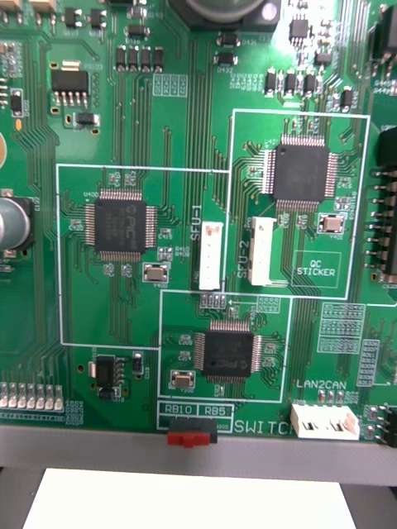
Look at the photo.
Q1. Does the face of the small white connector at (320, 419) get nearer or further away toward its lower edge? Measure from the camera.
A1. nearer

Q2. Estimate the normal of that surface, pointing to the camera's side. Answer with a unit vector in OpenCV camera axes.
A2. x=0.04, y=-0.78, z=-0.63

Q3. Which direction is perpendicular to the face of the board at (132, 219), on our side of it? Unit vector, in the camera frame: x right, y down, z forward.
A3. x=-0.01, y=0.17, z=-0.99

